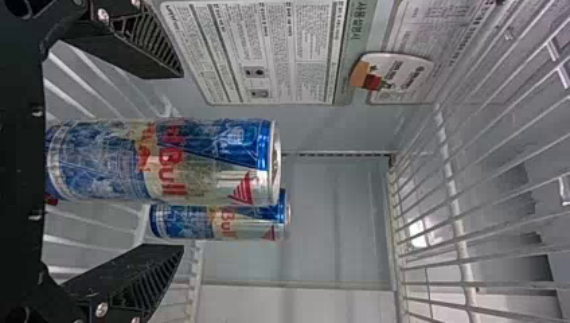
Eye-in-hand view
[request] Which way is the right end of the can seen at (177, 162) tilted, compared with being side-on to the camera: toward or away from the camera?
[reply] toward
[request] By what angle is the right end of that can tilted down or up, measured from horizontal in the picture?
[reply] 3° down
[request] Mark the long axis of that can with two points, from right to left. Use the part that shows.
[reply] (280, 168) and (44, 154)
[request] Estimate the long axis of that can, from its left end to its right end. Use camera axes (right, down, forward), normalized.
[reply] [0.99, 0.05, -0.11]
